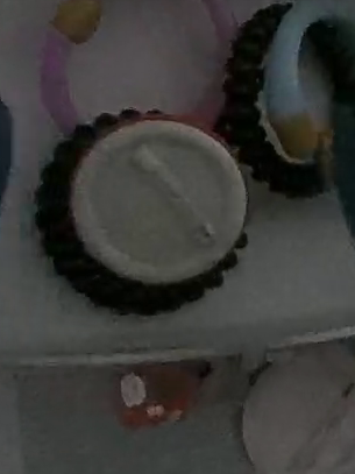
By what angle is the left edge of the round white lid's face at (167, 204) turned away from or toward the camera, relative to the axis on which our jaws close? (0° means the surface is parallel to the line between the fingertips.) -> 1 deg toward.
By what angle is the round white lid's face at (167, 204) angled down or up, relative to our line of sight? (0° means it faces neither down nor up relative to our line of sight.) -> 16 deg down.
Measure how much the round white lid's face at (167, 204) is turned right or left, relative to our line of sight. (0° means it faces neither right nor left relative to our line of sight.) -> 2 deg right.
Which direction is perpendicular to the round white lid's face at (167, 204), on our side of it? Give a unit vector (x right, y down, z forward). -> x=0.05, y=0.32, z=-0.95
